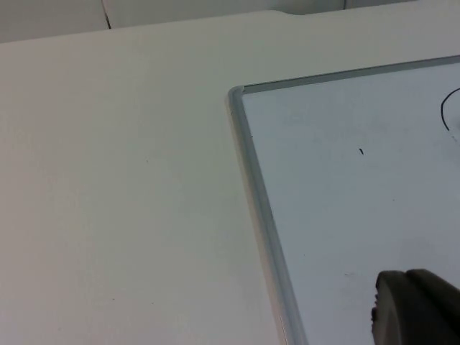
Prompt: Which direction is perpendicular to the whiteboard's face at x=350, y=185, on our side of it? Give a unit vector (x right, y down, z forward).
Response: [-0.05, -0.66, -0.75]

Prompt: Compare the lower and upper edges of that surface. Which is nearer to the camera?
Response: The lower edge.

